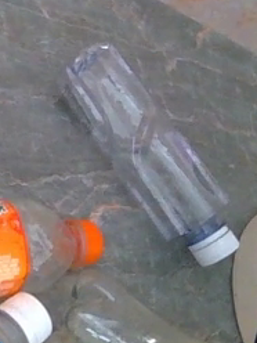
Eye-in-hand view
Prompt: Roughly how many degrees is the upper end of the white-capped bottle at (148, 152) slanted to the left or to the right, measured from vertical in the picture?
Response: 35 deg left

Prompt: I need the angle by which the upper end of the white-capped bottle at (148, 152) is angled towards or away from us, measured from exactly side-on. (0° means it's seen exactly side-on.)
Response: 2 deg away

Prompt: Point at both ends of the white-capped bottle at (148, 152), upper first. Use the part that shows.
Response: (78, 54) and (223, 258)

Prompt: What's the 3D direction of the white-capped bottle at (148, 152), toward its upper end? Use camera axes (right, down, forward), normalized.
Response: x=-0.56, y=-0.83, z=0.03

